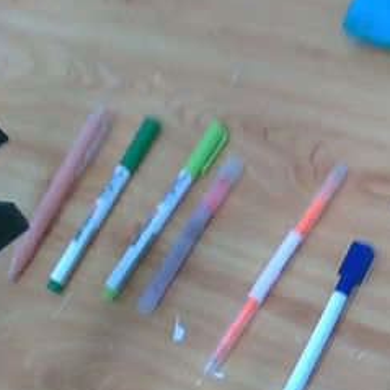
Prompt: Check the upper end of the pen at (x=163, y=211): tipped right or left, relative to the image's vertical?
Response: Right

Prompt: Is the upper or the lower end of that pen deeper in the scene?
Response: Upper

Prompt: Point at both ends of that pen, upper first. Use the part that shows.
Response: (x=223, y=125) and (x=104, y=297)

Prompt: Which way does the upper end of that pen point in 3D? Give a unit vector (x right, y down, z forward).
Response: x=0.56, y=-0.80, z=0.19

